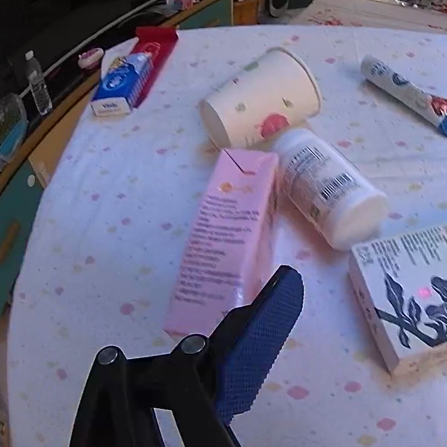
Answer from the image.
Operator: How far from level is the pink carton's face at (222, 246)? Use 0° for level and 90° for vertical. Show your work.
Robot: Normal (right, down, forward): (-0.22, -0.62, -0.75)
Up: (-0.23, -0.59, -0.77)
Result: 2 deg.
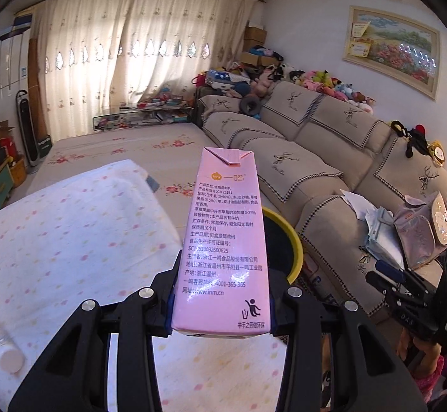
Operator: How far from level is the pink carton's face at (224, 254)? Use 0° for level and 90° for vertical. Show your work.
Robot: Normal (right, down, forward): (0.06, -0.66, -0.75)
Up: (0.18, -0.74, -0.64)
Result: 10 deg.
